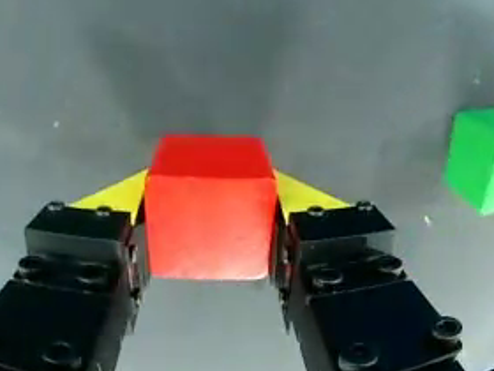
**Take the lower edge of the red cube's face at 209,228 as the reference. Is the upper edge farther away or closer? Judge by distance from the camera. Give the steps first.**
Normal (right, down, forward): [0.05, 0.38, -0.92]
Result: closer

